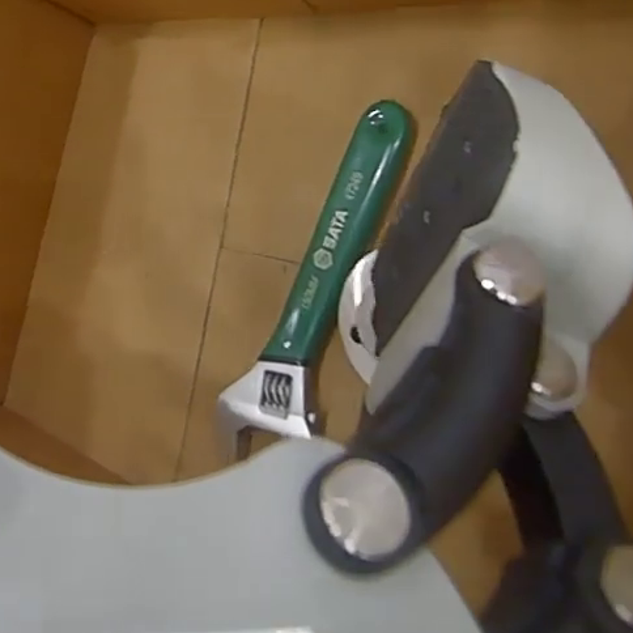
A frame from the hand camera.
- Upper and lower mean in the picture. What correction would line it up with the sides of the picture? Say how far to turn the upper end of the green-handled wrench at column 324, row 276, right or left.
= turn it left by 22°
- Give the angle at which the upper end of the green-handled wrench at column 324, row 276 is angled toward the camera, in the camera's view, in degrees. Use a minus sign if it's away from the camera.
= 11
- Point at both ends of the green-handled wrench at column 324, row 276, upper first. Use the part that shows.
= column 392, row 101 and column 247, row 466
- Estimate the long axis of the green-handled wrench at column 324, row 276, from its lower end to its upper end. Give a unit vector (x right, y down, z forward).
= [0.39, -0.89, -0.24]
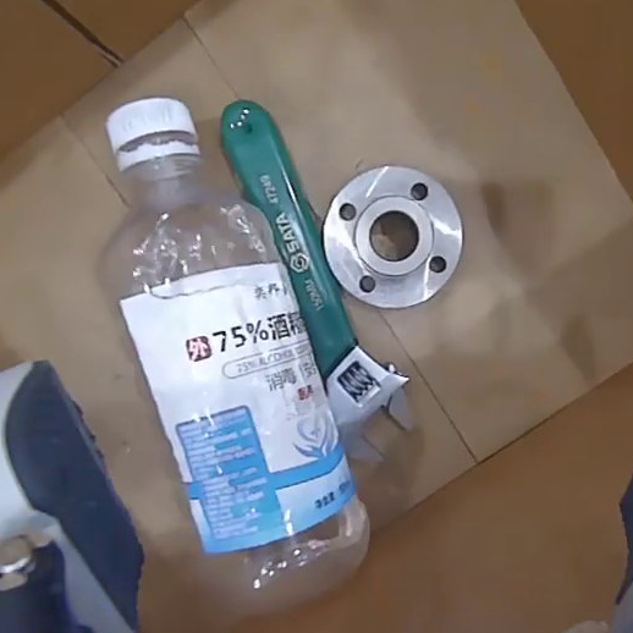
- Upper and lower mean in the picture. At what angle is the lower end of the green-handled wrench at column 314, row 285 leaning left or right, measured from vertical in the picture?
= right by 23°
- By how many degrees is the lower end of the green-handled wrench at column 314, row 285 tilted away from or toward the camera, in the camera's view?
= 0°
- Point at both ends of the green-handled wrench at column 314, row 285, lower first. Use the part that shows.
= column 385, row 452 and column 236, row 101
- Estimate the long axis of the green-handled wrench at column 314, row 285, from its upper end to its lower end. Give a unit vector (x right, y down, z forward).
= [0.39, 0.92, 0.05]
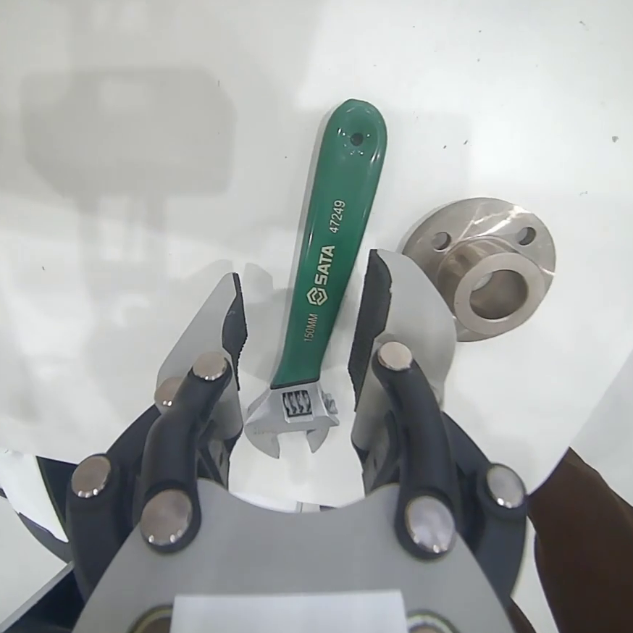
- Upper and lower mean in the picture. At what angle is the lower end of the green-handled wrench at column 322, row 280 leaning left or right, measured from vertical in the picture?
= left by 13°
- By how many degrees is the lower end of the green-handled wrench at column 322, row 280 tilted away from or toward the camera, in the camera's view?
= away from the camera by 27°
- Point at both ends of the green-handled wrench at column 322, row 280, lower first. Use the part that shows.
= column 281, row 458 and column 362, row 101
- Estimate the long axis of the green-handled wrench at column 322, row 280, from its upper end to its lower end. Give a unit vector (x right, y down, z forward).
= [-0.20, 0.87, 0.45]
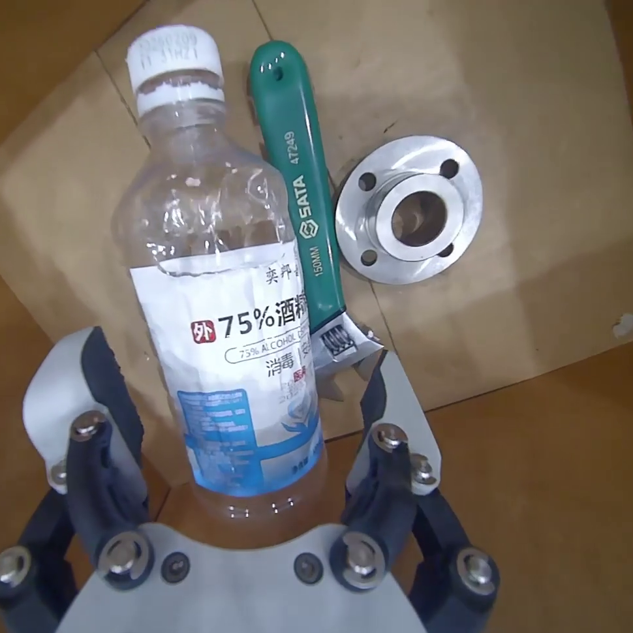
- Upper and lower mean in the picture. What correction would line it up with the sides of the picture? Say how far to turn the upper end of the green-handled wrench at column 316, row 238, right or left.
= turn it right by 13°
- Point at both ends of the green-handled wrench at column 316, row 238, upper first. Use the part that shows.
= column 270, row 42 and column 350, row 397
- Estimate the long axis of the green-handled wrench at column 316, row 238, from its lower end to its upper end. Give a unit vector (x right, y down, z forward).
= [-0.22, -0.92, -0.32]
